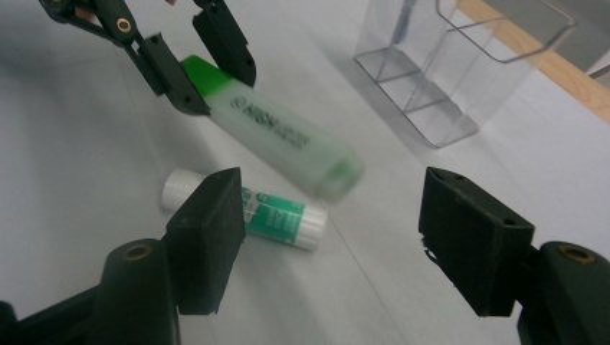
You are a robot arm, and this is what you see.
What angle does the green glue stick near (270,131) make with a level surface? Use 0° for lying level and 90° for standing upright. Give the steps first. Ends: right (352,189); left (179,67)
Axis, left to right (right, down, forward): x=0.72, y=0.54, z=-0.44
Up: x=0.13, y=-0.55, z=-0.83
Result: 10°.
